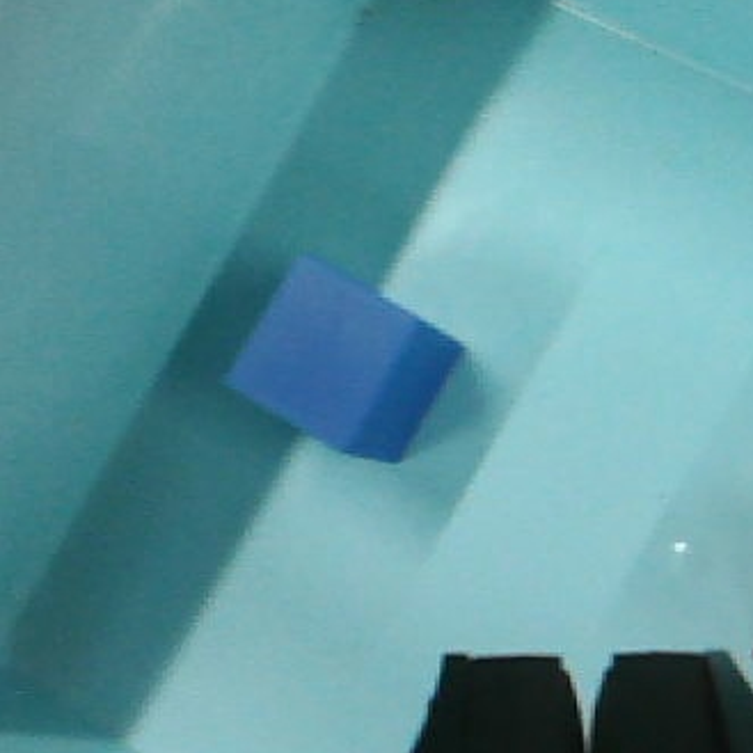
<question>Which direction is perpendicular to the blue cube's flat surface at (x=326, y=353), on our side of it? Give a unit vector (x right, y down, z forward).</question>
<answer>x=-0.34, y=-0.22, z=-0.92</answer>
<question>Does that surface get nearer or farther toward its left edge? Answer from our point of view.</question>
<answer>Farther.</answer>
